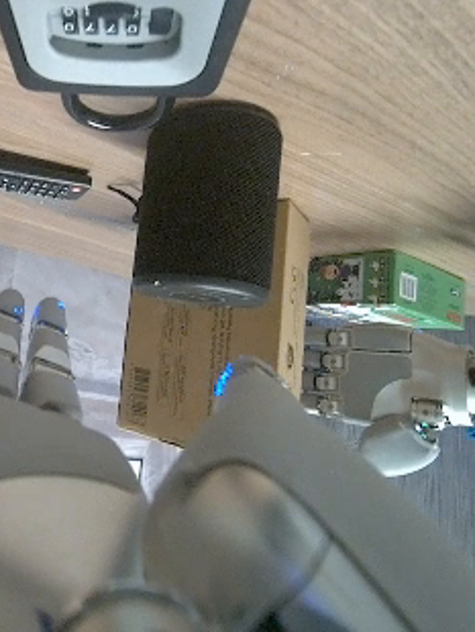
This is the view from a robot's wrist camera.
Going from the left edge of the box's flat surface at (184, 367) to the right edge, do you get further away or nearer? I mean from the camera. Nearer.
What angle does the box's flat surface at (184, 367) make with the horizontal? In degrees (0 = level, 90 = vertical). 90 deg.
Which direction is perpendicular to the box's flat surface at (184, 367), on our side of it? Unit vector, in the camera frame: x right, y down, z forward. x=-0.33, y=-0.14, z=-0.94
